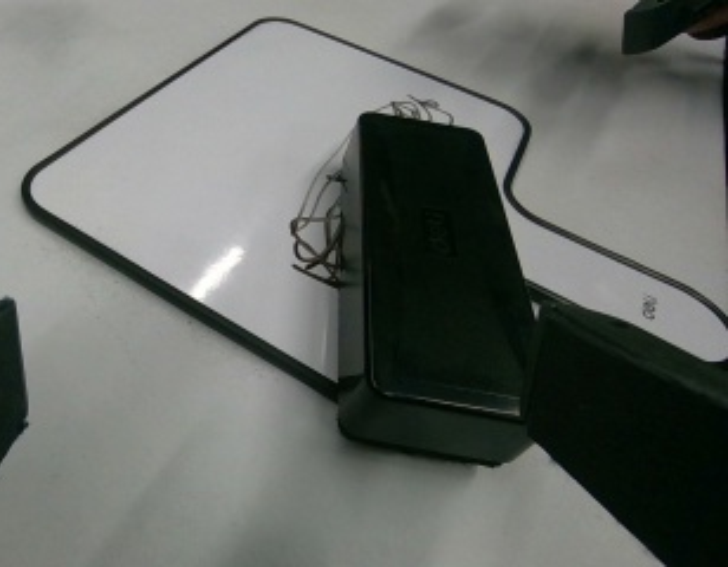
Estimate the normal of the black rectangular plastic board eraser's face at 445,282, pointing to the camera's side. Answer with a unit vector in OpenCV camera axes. x=0.31, y=-0.61, z=-0.73
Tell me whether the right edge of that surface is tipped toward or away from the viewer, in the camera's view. Away from the viewer
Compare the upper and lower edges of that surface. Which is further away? The upper edge
